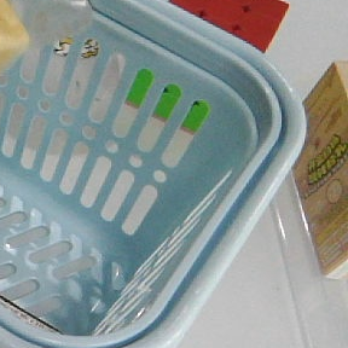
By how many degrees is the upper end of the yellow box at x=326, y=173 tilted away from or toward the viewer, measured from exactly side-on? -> 17° away.
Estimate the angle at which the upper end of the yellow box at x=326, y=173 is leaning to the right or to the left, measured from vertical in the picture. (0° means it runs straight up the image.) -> 1° left.
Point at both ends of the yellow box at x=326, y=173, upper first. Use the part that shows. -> x=323, y=64 and x=328, y=278
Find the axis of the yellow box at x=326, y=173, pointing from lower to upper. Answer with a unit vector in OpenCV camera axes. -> [-0.01, -0.95, 0.30]
